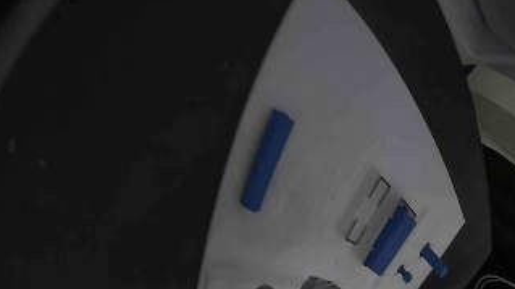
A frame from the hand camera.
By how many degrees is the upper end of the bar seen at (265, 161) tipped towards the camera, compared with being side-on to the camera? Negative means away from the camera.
5
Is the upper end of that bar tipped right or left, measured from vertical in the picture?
right
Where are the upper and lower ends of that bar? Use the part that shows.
(285, 113) and (248, 209)
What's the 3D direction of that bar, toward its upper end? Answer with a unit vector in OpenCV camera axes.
[0.40, -0.92, -0.04]
